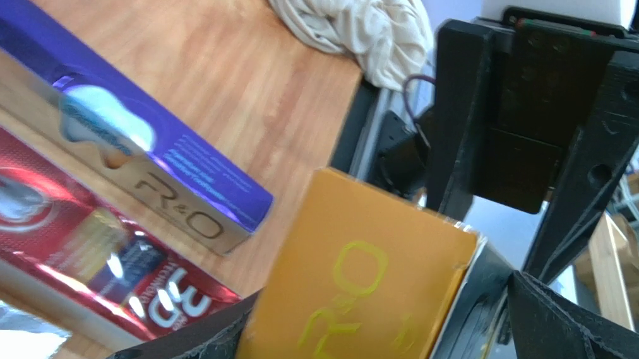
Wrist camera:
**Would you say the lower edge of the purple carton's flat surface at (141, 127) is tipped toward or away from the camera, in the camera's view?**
toward

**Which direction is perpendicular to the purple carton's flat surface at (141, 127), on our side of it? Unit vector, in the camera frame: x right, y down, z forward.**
[0.60, -0.40, -0.69]

